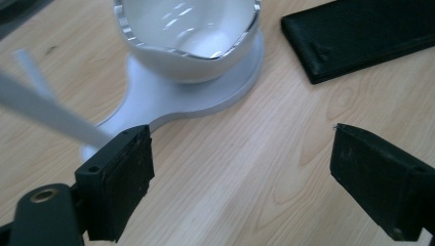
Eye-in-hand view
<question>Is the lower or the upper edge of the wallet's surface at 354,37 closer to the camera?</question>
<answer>Lower.</answer>
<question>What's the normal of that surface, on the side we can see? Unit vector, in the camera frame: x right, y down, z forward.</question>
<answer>(-0.13, -0.38, -0.92)</answer>
